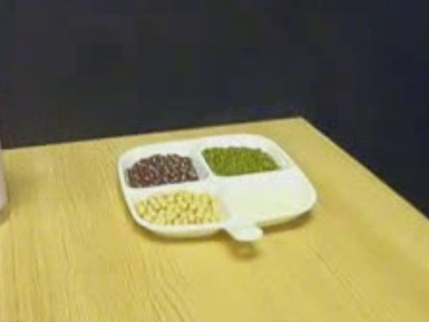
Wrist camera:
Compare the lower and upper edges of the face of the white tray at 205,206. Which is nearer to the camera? lower
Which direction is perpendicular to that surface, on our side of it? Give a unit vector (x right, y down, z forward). x=-0.04, y=-0.88, z=-0.48
